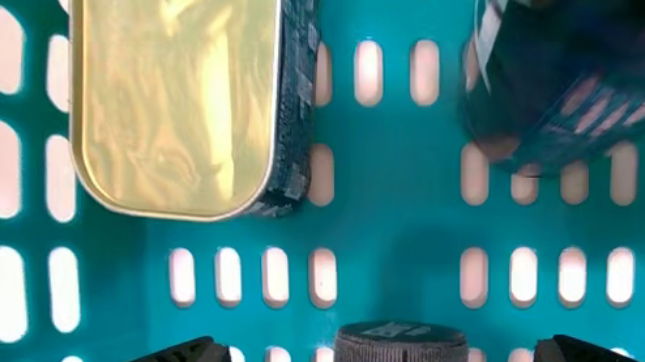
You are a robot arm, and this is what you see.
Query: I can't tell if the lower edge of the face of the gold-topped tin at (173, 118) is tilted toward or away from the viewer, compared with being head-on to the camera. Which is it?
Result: toward the viewer
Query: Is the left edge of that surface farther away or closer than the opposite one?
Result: farther away
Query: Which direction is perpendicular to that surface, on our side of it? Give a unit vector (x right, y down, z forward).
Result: x=-0.19, y=-0.15, z=-0.97
